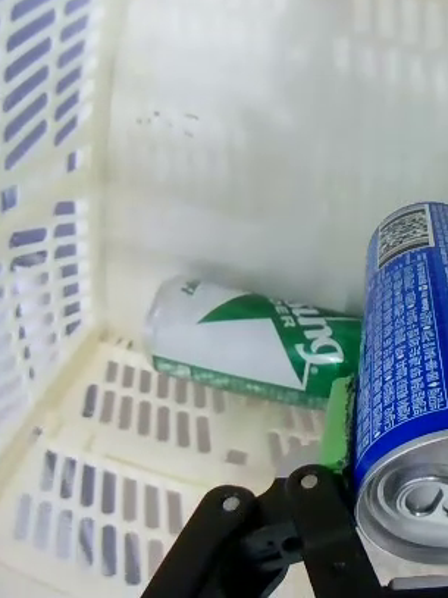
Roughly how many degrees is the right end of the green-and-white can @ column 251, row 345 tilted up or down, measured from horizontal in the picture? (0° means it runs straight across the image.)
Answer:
13° down
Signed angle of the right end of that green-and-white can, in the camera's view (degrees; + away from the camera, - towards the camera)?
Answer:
-10
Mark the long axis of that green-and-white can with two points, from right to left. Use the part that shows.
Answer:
column 356, row 368 and column 147, row 318
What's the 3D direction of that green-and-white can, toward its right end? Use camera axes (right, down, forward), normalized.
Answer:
[0.95, 0.22, -0.23]
